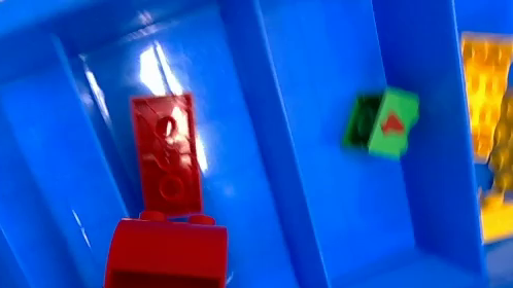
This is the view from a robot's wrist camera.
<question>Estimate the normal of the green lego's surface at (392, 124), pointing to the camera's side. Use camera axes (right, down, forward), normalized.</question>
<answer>(0.28, 0.04, -0.96)</answer>
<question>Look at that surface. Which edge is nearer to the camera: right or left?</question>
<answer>Left.</answer>
